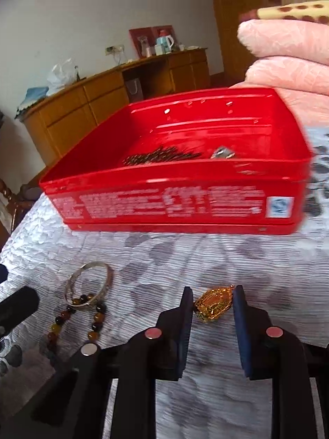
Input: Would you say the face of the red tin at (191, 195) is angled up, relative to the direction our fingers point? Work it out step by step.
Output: Normal (right, down, forward): [-0.27, 0.72, -0.64]
Fingers: [0.22, -0.17, 0.96]
Result: No
